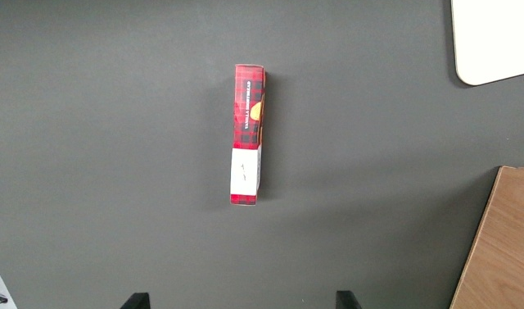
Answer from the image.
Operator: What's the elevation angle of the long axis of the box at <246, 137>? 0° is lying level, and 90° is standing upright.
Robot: 1°
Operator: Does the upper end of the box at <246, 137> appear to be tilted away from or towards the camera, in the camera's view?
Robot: Towards the camera
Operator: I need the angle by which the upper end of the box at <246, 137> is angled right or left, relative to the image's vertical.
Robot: Right by 2°
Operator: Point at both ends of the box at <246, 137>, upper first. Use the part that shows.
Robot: <249, 65> and <245, 204>
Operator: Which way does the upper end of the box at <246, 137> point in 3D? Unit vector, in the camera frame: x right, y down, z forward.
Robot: x=0.04, y=-0.98, z=-0.19
